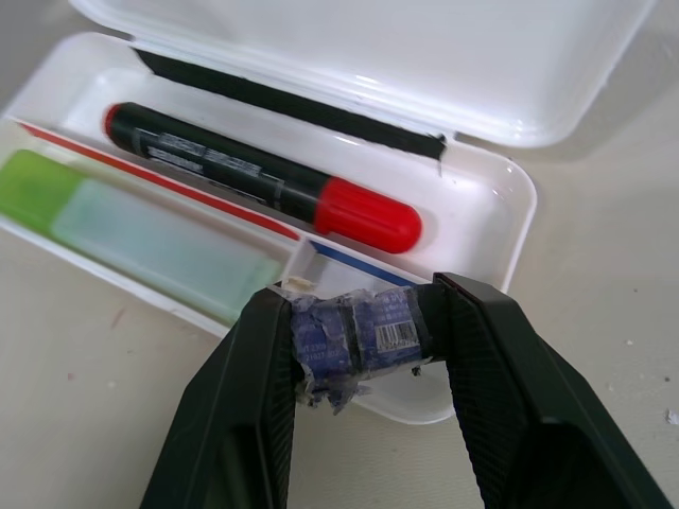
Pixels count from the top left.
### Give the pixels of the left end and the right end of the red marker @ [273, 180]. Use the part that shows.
[104, 114] and [420, 238]

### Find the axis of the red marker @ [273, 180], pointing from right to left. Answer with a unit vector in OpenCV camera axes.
x=-0.91, y=-0.38, z=0.19

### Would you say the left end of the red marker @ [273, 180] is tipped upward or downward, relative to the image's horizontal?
upward

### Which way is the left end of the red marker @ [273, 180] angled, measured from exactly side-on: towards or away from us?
away from us

